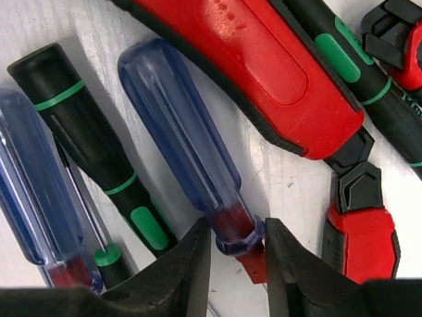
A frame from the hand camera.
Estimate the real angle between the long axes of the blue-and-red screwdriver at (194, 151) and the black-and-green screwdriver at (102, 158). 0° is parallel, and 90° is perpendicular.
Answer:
6 degrees
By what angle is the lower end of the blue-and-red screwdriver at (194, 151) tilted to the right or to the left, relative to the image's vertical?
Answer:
Right by 29 degrees
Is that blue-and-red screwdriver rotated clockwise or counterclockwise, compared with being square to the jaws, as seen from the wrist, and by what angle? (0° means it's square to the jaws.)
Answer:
CCW by 25 degrees
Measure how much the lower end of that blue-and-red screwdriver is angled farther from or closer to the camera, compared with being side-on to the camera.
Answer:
Farther by 22 degrees
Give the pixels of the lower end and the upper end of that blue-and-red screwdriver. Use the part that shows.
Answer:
(250, 252) and (136, 44)
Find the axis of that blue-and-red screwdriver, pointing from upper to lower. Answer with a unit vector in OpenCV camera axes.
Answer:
(0.44, 0.82, 0.37)
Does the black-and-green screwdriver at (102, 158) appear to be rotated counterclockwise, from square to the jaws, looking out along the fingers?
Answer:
Yes
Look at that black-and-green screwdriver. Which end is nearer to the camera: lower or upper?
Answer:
Upper
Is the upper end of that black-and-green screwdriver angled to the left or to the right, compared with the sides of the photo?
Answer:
Left
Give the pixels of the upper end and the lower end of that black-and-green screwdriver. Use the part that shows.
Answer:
(29, 53) and (166, 250)
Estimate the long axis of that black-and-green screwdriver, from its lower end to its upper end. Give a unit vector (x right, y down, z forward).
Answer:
(-0.40, -0.79, -0.47)
